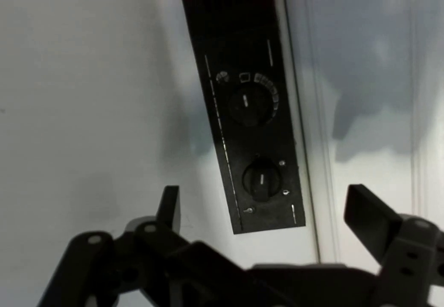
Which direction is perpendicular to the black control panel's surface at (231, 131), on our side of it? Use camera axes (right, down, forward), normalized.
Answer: x=-0.06, y=0.31, z=-0.95
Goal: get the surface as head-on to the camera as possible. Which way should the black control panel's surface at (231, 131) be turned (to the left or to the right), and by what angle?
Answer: Turn it right by 2 deg.
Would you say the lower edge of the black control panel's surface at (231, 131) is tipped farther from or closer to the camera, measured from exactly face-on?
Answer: Farther.
